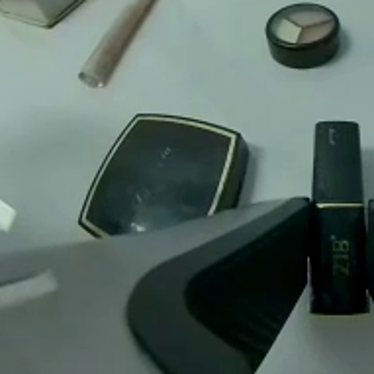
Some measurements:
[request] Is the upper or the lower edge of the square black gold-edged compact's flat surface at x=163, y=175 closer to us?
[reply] Lower.
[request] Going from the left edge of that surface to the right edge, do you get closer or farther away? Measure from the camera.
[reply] Closer.
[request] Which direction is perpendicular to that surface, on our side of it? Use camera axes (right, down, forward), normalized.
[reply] (-0.39, -0.37, -0.84)
